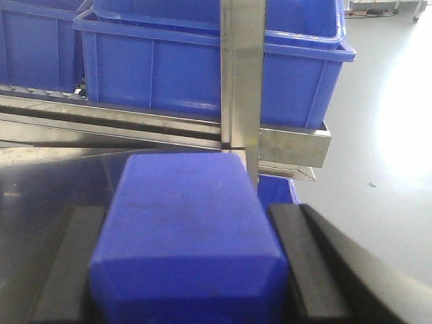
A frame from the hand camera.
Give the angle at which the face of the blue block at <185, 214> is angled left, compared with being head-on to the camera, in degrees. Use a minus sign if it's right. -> 3
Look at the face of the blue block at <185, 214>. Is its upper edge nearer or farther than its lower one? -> Farther
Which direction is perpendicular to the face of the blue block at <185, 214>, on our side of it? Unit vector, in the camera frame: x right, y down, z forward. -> x=0.00, y=-0.89, z=-0.46
